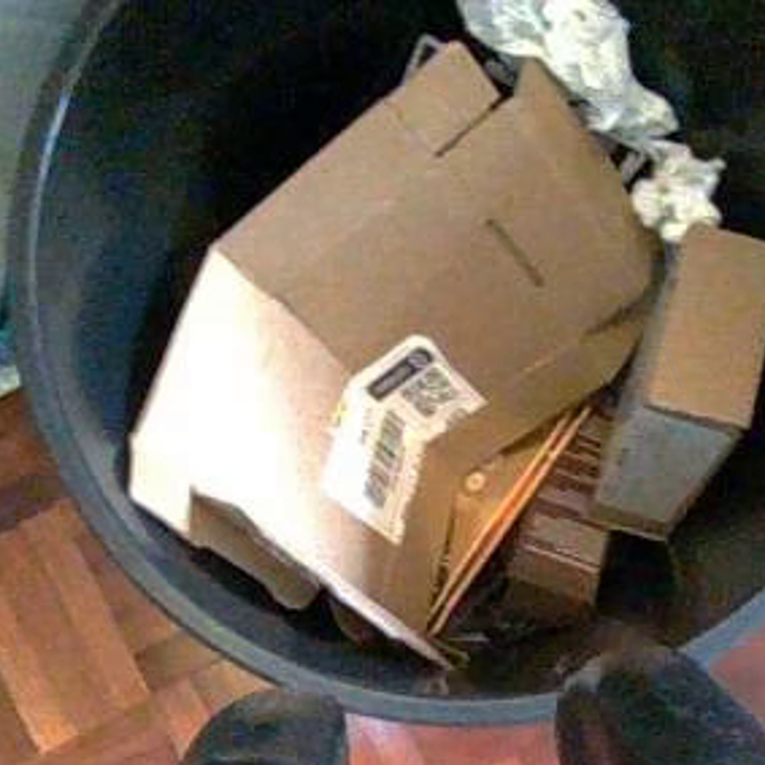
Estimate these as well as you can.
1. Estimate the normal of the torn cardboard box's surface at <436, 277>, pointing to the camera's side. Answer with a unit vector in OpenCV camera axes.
[-0.01, 0.55, -0.83]
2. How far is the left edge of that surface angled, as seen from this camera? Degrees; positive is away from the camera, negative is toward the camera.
-2
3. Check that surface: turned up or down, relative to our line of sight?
down
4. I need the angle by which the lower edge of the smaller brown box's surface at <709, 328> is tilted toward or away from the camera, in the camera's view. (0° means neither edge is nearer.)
toward the camera by 27°
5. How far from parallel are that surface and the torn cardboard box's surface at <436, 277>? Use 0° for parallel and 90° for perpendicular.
58°
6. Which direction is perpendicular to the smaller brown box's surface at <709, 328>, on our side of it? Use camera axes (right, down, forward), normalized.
[-0.11, -0.41, -0.90]
